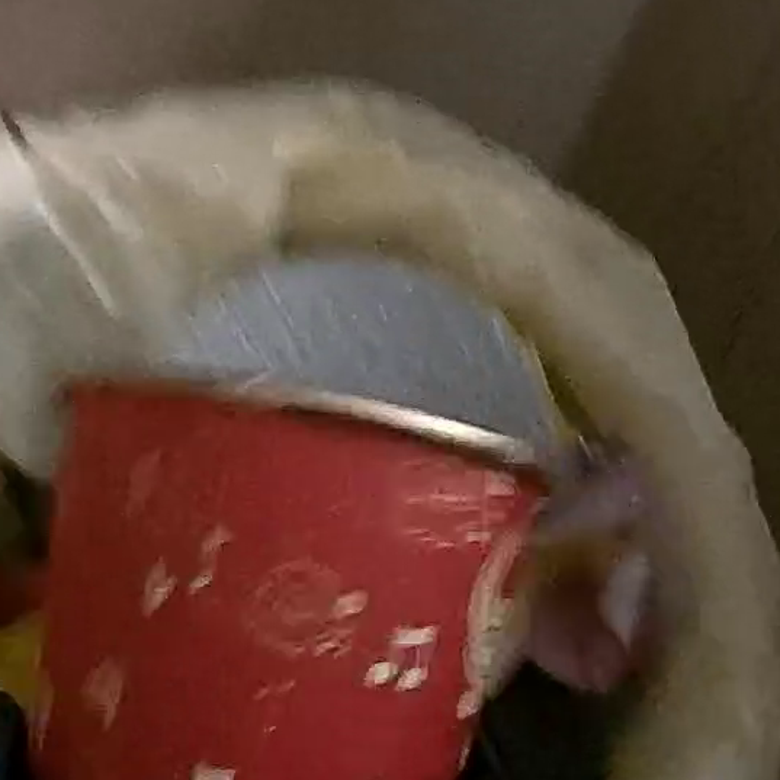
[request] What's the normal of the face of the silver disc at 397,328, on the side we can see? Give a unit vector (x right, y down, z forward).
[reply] (0.12, -0.27, -0.96)
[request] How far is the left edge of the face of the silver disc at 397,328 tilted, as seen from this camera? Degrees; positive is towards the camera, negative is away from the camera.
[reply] 7
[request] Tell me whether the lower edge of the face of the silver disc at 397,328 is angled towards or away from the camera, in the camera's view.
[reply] Towards
